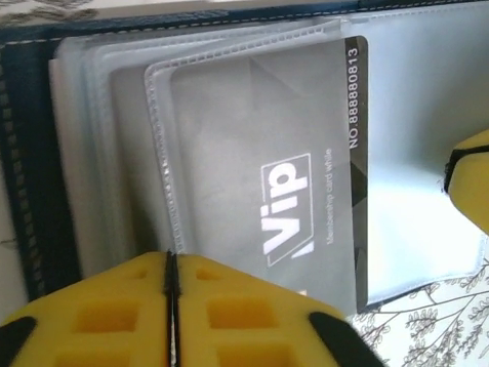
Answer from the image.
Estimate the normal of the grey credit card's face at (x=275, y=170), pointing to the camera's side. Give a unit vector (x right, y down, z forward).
(0.52, 0.33, -0.78)

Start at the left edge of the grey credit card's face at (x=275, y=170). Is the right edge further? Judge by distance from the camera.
Yes

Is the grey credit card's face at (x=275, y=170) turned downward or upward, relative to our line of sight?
Downward

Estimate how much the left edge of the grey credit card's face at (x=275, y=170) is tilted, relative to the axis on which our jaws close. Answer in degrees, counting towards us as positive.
21

